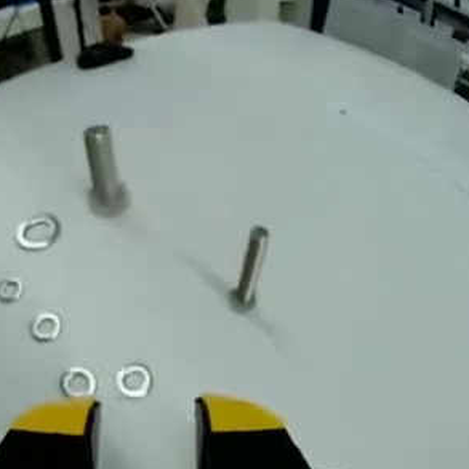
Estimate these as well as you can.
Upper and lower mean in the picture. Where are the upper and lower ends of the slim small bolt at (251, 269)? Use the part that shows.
(261, 226) and (239, 311)
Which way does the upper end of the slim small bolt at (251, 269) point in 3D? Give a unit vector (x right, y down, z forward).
x=0.12, y=-0.71, z=-0.70
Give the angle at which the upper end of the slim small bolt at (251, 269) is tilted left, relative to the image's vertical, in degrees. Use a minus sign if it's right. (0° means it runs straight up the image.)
-14
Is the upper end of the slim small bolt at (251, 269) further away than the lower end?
No
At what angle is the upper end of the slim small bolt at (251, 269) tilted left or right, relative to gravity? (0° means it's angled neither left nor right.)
1 degree left
